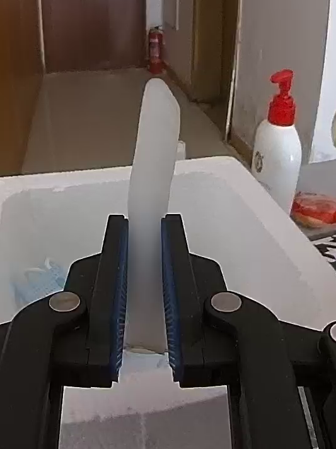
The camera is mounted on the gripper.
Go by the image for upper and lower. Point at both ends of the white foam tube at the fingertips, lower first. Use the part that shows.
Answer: <137, 351> and <160, 79>
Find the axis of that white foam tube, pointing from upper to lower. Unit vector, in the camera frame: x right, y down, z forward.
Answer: (-0.05, 0.91, -0.42)
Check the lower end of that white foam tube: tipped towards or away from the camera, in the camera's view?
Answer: Towards.
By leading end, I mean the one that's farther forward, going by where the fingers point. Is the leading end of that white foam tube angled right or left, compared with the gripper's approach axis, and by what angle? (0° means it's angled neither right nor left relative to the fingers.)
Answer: 6° right.
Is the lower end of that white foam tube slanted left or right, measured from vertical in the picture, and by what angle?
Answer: 5° left.
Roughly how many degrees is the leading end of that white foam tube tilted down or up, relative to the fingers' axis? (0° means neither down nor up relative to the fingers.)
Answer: 36° up.
